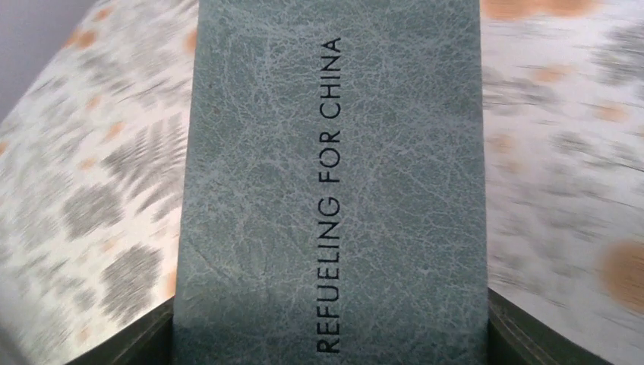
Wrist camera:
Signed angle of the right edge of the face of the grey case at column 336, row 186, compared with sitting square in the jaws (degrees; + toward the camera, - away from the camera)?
-1

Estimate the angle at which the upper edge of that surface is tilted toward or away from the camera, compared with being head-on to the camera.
7° away from the camera

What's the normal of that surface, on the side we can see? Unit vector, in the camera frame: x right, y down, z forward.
[-0.02, -0.14, -0.99]

